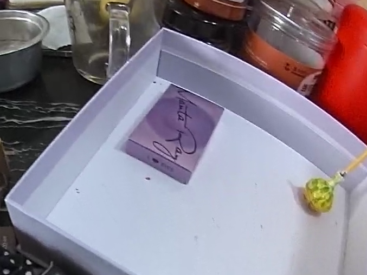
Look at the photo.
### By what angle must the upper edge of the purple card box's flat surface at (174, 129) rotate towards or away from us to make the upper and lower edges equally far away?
turn it towards us by 47°

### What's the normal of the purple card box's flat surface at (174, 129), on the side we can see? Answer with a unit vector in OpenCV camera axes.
(0.24, -0.69, -0.68)

